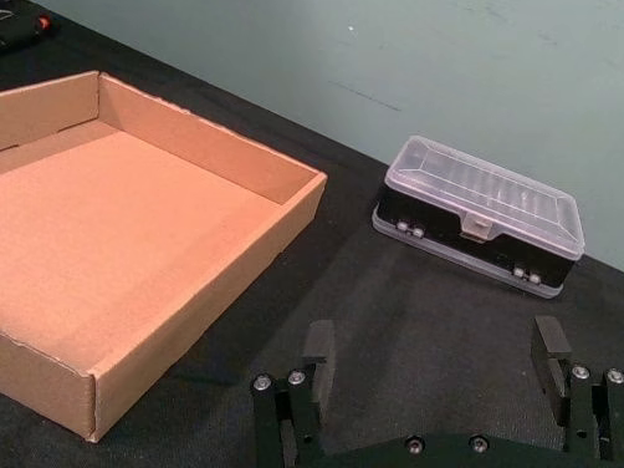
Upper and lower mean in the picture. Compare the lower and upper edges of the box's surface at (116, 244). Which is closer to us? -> Lower.
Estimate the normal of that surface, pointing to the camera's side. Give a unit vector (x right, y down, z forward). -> [0.22, -0.77, -0.60]
